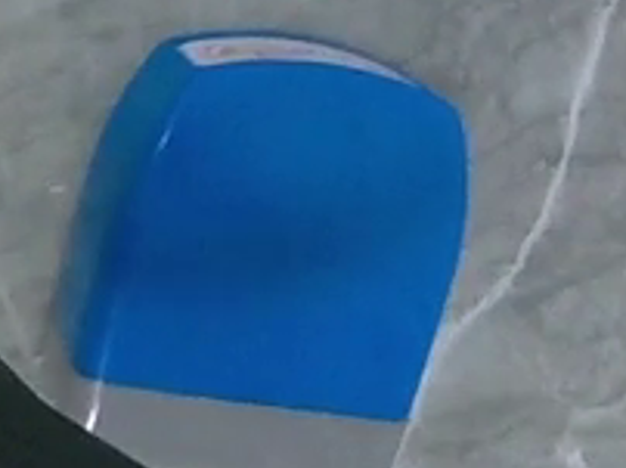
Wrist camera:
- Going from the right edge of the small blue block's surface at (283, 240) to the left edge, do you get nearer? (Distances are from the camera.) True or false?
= True
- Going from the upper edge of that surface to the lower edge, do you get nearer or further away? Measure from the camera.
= Further away
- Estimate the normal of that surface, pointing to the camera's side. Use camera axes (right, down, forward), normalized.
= [0.34, 0.35, -0.87]
